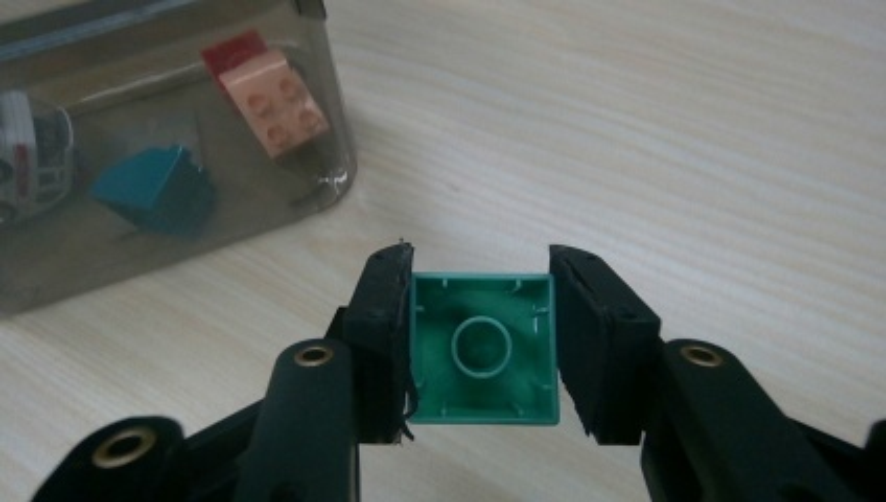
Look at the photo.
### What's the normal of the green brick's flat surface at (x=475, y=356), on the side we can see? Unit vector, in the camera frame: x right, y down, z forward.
(-0.07, -0.24, -0.97)

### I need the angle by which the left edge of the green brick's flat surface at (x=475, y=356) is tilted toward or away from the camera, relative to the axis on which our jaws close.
away by 4 degrees

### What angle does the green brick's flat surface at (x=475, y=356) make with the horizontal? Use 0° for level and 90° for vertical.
10 degrees

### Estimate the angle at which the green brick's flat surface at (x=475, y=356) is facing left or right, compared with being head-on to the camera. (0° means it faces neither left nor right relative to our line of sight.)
0 degrees

